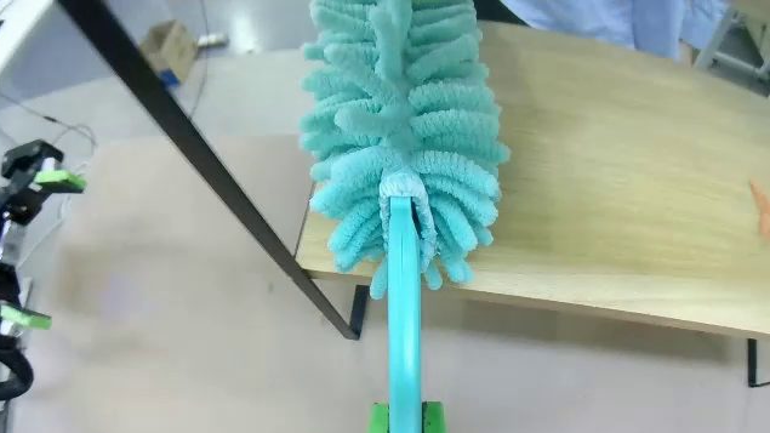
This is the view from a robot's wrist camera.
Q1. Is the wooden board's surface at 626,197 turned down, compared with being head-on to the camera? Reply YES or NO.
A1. NO

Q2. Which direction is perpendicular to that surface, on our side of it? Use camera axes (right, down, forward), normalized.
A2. [-0.10, -0.46, -0.88]

